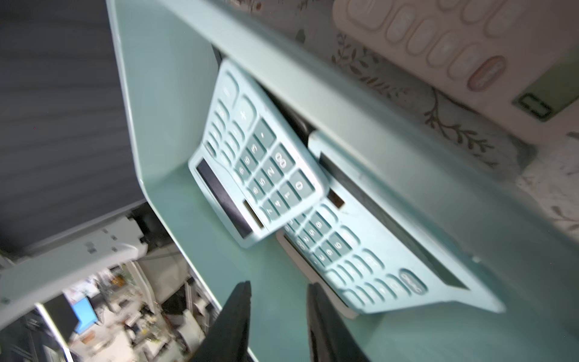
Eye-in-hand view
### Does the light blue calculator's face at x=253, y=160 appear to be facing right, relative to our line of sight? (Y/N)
N

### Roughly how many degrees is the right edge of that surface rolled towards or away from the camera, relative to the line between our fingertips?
39° towards.

